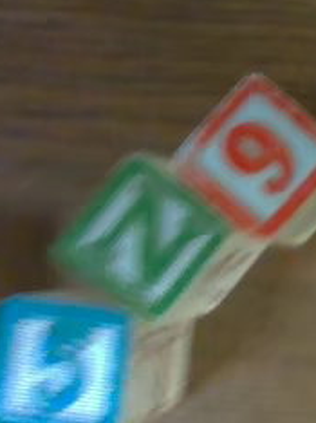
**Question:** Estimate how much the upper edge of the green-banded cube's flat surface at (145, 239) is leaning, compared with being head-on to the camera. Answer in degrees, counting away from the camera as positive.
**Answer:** 1

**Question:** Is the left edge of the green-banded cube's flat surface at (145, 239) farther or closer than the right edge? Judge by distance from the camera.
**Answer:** Farther

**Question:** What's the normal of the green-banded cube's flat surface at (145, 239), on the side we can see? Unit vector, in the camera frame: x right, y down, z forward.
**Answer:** (-0.46, -0.05, -0.89)

